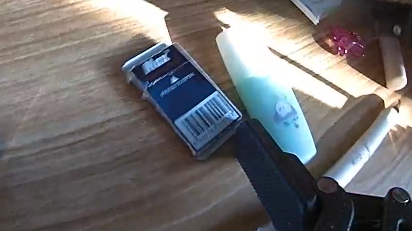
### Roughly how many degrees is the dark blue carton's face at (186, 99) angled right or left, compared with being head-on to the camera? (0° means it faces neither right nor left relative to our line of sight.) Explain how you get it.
Normal (right, down, forward): (0.25, -0.36, -0.90)
Result: Right by 12 deg

